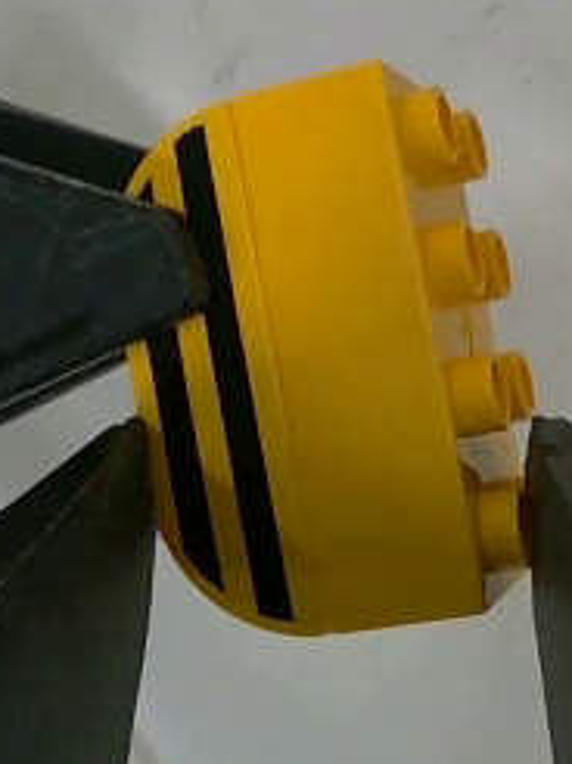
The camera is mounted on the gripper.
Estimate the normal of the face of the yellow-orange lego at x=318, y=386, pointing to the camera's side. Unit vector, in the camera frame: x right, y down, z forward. [-0.31, 0.02, -0.95]
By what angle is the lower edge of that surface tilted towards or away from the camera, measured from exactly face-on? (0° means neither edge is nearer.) away by 1°
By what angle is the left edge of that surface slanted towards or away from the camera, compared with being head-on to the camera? away by 17°
